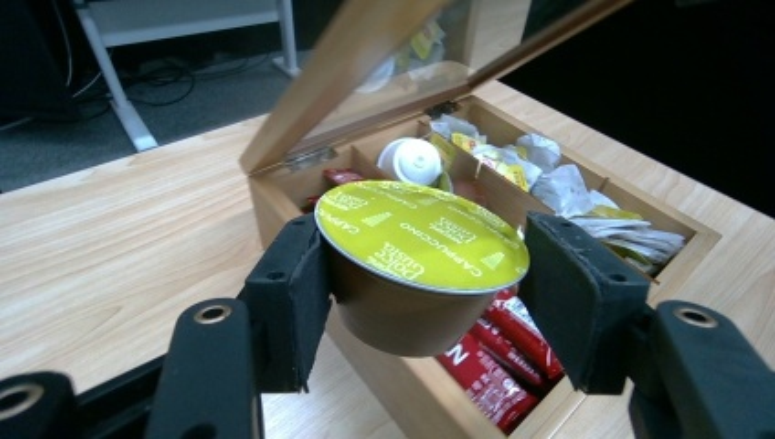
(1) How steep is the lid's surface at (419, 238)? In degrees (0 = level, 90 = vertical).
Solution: 16 degrees
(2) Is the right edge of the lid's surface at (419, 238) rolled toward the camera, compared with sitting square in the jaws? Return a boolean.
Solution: false
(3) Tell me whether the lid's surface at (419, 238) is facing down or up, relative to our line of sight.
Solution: up
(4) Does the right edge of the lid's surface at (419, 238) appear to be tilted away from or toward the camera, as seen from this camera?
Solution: away
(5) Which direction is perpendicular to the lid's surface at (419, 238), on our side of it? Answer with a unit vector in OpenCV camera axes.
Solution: (0.19, -0.85, -0.50)
